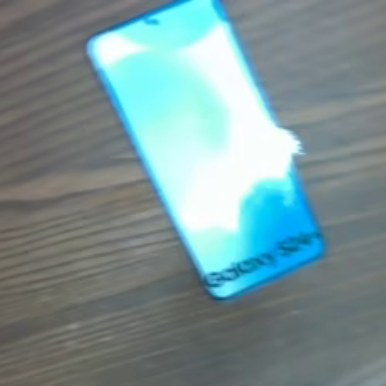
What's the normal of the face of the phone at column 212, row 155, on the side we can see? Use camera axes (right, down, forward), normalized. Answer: x=-0.13, y=0.01, z=-0.99
